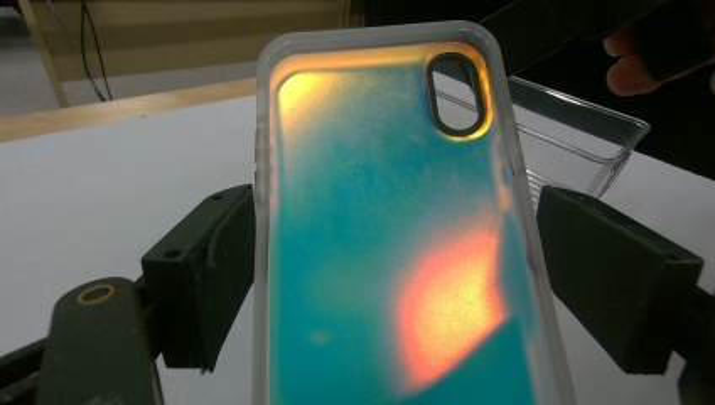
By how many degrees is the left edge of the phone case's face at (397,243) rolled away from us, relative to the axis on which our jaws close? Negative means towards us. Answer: 3
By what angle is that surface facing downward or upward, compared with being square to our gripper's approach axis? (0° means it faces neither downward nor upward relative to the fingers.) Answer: Up by 35°.
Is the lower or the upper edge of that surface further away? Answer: Upper.
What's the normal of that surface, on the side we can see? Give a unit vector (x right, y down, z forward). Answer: (-0.05, -0.30, -0.95)
